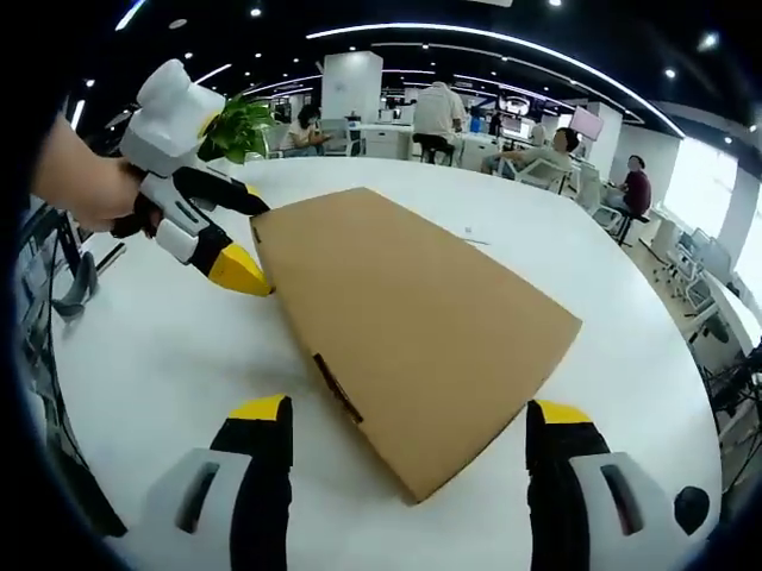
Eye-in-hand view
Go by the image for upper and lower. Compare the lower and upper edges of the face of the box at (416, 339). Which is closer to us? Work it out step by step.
Normal (right, down, forward): x=0.00, y=-0.77, z=-0.63
Result: the lower edge
